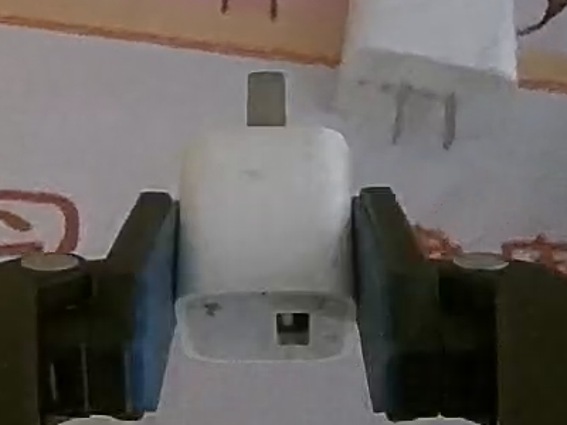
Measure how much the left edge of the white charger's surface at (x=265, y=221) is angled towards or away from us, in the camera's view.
away by 6°
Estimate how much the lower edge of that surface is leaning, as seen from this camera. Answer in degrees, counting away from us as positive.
-39
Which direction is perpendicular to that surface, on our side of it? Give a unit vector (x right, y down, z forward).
[-0.08, -0.63, -0.77]
